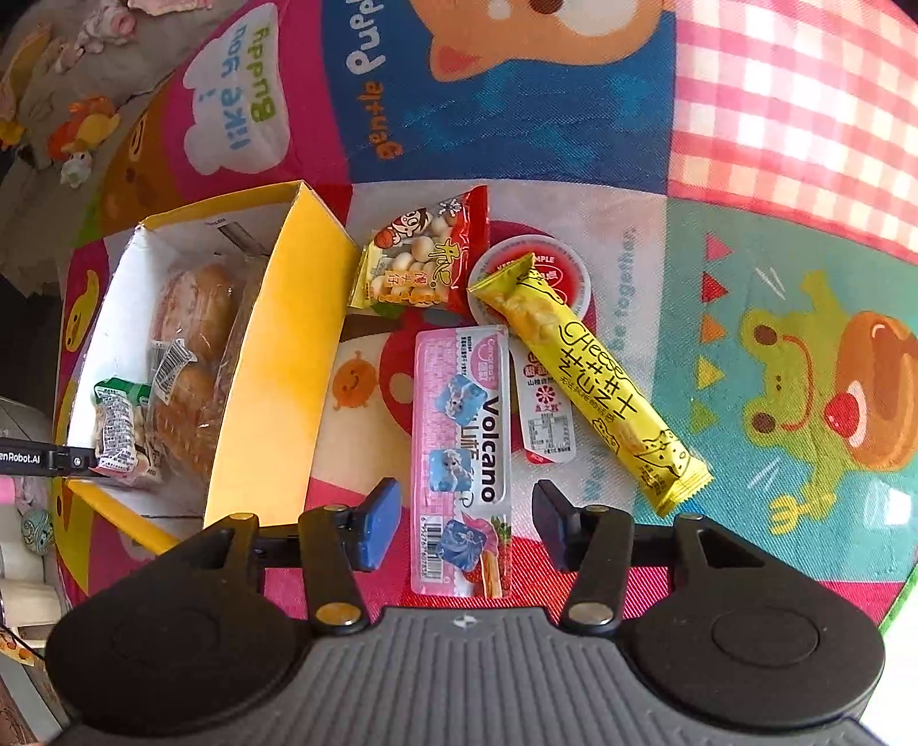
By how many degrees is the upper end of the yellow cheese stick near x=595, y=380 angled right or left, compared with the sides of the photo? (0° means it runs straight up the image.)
40° left
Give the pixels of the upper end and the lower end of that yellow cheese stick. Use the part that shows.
x=493, y=264 and x=688, y=501
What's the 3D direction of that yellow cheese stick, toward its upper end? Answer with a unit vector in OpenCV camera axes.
[-0.63, -0.76, 0.18]
